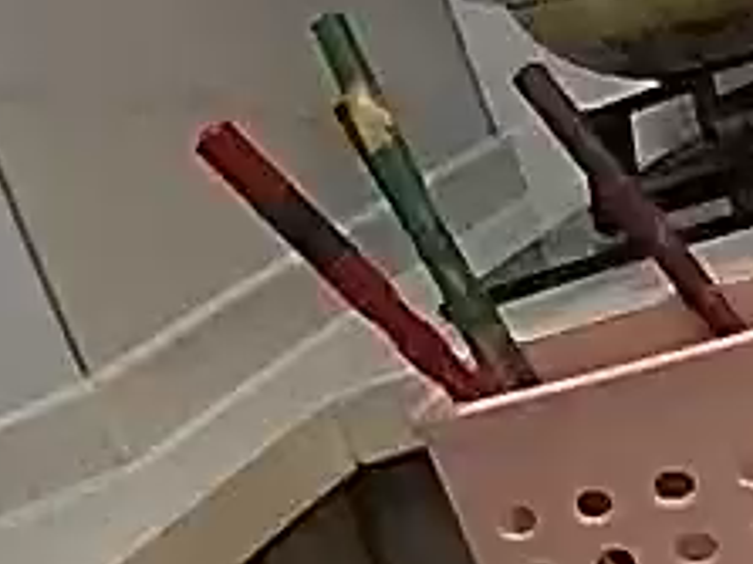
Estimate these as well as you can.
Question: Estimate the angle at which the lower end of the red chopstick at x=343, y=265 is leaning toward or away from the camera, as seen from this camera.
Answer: Away from the camera by 15 deg.

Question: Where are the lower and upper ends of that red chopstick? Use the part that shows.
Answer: x=481, y=405 and x=204, y=126

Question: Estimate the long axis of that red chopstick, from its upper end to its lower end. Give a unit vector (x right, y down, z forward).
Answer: x=0.67, y=0.69, z=0.27

